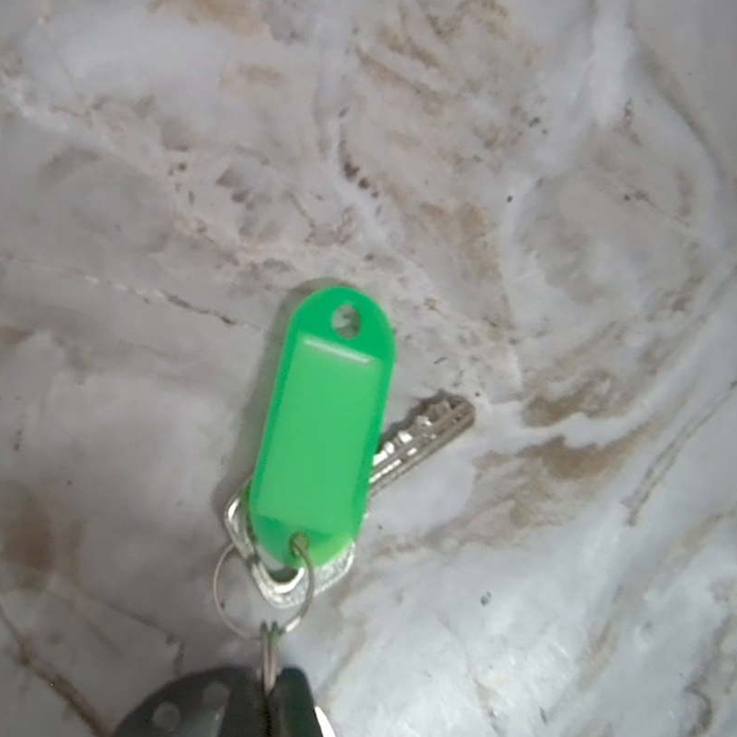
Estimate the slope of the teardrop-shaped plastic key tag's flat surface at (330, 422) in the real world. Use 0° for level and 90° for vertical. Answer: 5 deg
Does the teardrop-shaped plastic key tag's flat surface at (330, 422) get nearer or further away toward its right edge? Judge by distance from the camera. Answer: further away
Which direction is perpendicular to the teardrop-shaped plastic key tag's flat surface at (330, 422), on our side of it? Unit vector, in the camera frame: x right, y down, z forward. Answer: x=0.35, y=-0.06, z=-0.94
